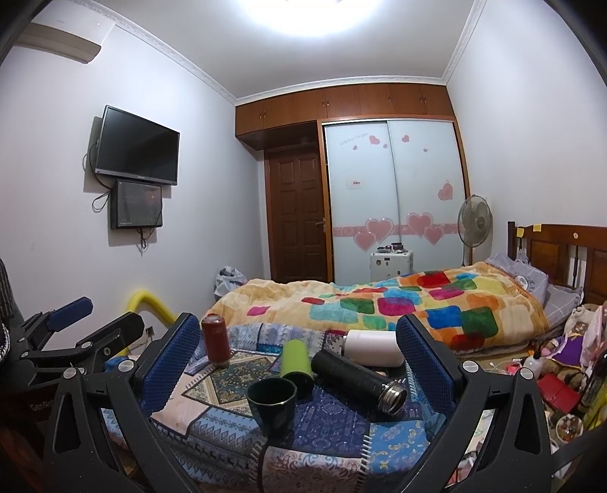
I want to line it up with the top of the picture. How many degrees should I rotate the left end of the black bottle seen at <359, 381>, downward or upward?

turn it downward by 28°

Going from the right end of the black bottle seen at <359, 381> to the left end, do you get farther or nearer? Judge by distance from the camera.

farther

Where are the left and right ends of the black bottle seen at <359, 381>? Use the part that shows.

<314, 355> and <404, 404>

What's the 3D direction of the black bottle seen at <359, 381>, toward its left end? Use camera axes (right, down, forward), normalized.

[-0.56, -0.01, 0.83]

